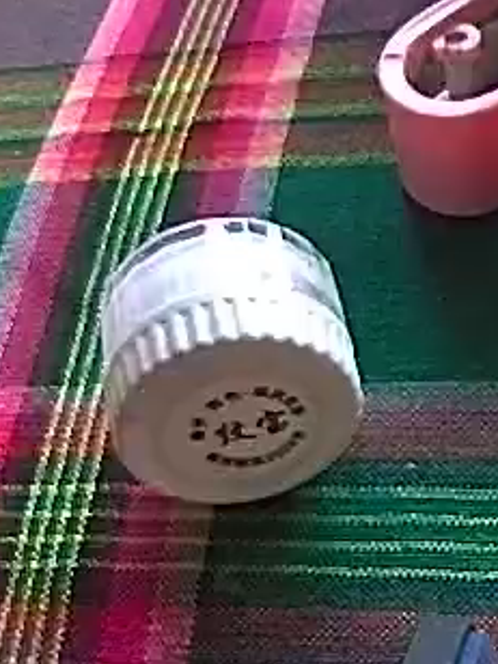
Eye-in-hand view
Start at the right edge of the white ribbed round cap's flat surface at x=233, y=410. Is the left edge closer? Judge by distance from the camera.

yes

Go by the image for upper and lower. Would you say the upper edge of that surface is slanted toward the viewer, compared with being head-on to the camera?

yes

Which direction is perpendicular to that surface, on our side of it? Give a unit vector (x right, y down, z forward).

x=0.13, y=0.69, z=-0.72

